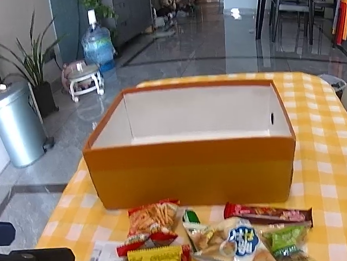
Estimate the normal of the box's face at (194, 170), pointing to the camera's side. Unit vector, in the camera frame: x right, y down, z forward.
[-0.13, 0.49, -0.86]
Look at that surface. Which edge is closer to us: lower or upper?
Upper
